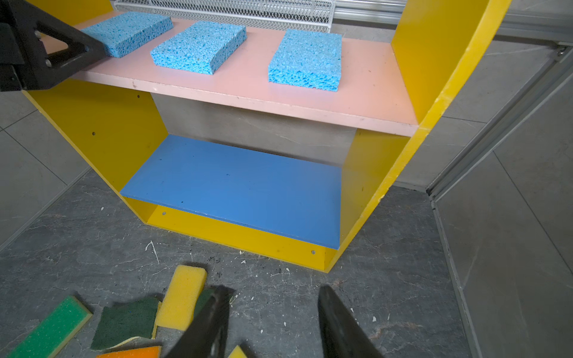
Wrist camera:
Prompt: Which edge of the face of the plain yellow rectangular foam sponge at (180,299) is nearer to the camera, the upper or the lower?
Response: lower

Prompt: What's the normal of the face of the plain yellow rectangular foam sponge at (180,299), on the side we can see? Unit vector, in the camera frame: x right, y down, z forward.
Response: [0.07, -0.64, -0.77]

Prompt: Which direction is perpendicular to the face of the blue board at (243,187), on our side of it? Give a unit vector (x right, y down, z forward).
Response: [0.06, -0.64, -0.77]

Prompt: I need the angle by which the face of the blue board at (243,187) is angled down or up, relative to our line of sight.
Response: 38 degrees up

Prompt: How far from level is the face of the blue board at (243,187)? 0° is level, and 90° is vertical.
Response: 0 degrees

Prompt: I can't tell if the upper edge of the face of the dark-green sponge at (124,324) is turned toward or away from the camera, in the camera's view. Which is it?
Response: away

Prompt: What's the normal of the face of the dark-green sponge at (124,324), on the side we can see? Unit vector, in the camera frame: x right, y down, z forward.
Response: [0.05, -0.65, -0.76]

